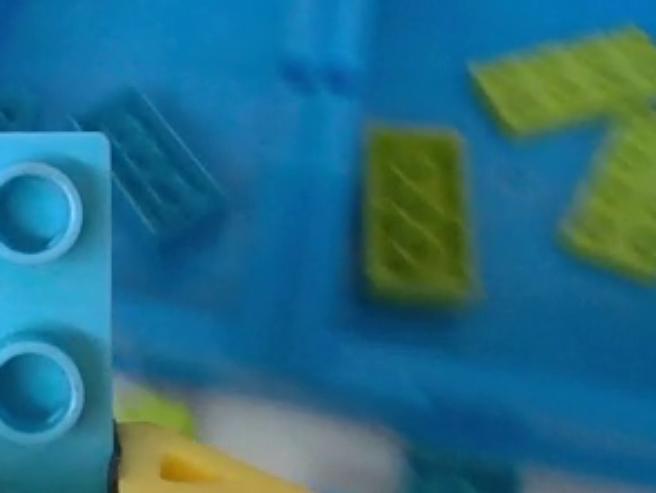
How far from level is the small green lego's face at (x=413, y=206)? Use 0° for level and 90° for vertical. 6°
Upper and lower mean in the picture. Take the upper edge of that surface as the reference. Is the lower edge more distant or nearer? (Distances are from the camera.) Nearer
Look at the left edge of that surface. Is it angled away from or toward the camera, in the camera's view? Toward
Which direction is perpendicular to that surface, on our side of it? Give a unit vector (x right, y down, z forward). (0.20, -0.38, -0.90)
